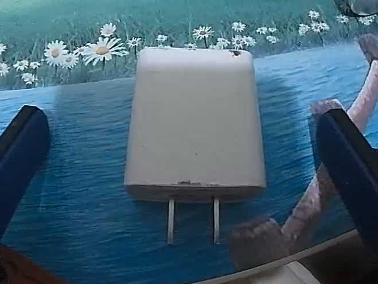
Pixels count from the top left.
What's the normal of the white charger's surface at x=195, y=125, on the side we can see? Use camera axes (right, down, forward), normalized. [0.04, -0.33, -0.94]
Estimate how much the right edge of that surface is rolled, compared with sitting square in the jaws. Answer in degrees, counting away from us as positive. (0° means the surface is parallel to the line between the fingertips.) 1
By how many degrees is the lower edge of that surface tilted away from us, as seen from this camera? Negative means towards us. -22
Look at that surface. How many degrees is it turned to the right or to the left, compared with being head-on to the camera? Right by 4°
